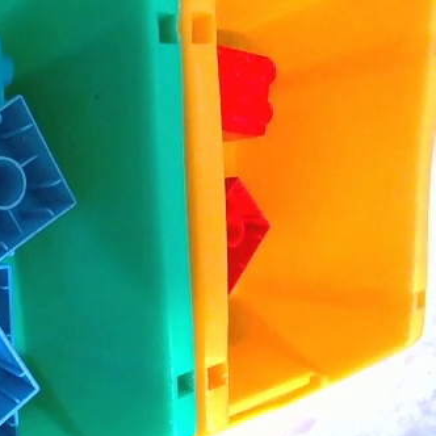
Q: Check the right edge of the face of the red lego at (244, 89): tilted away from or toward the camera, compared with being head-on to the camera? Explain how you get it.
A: Normal (right, down, forward): [0.74, 0.05, -0.67]
Result: Away from the camera.
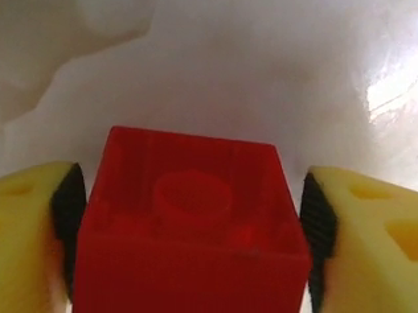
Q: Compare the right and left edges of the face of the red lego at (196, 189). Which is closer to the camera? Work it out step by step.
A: Normal (right, down, forward): [0.14, -0.84, -0.52]
Result: The left edge.
